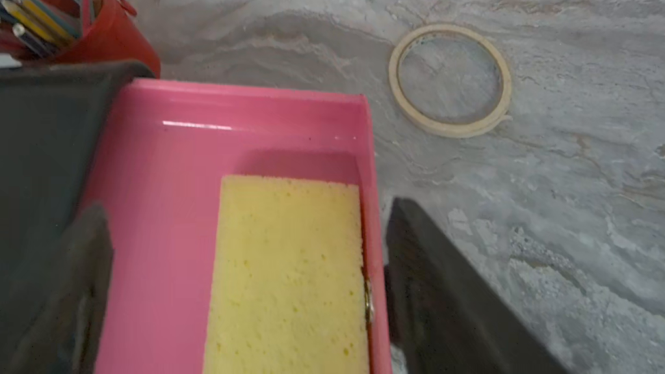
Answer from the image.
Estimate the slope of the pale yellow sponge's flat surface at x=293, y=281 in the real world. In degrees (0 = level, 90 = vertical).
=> 10 deg
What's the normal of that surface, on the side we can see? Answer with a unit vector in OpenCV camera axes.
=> x=0.02, y=-0.29, z=-0.96
